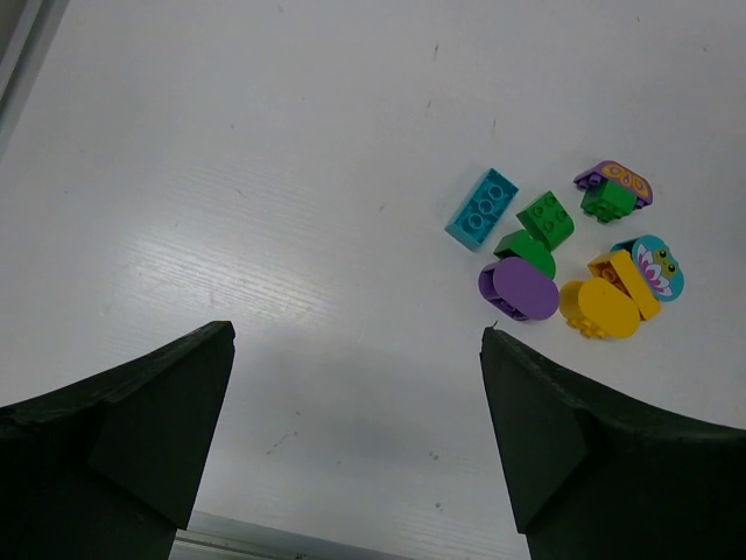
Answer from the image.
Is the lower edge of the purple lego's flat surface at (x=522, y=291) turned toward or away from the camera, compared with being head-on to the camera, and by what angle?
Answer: toward by 5 degrees
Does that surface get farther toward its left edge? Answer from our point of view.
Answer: no
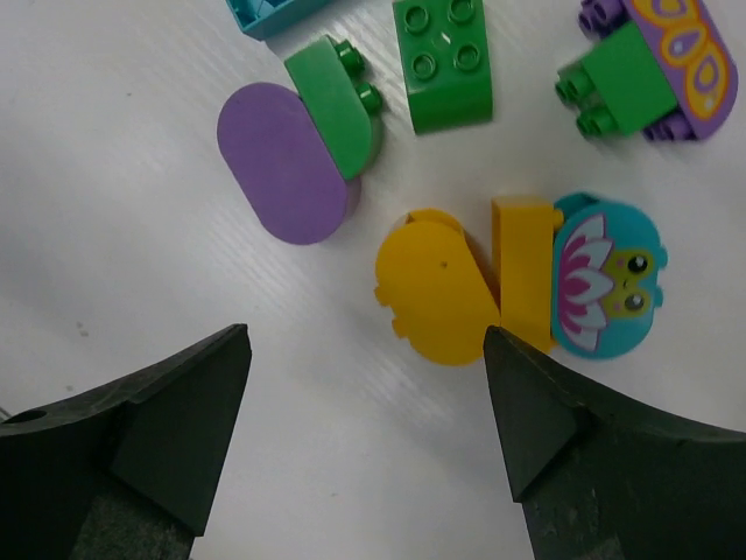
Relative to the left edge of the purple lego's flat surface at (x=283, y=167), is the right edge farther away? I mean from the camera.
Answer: no
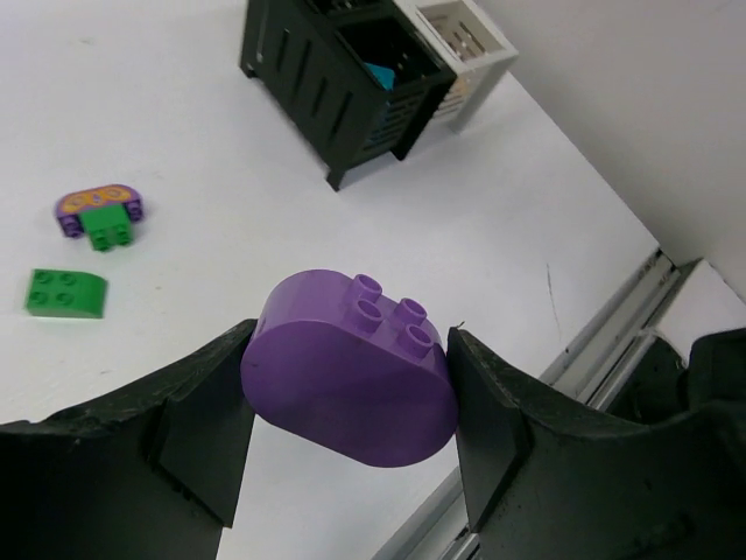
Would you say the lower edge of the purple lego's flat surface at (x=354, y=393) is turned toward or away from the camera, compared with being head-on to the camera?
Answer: away
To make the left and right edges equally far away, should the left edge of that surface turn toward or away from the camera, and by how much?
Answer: turn it toward the camera by 3 degrees
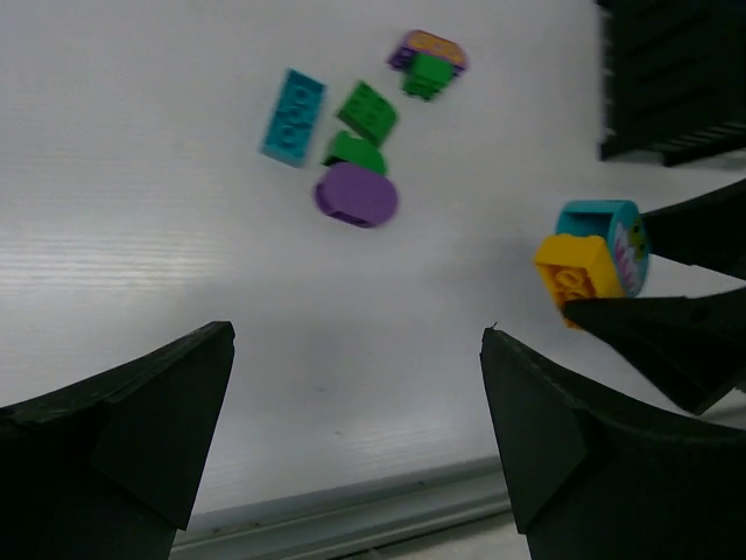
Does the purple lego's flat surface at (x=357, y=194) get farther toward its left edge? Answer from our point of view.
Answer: no
